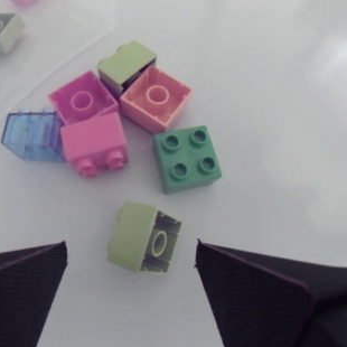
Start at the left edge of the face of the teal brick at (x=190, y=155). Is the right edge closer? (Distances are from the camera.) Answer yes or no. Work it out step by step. Normal (right, down, forward): [0.17, -0.25, -0.95]
Result: no
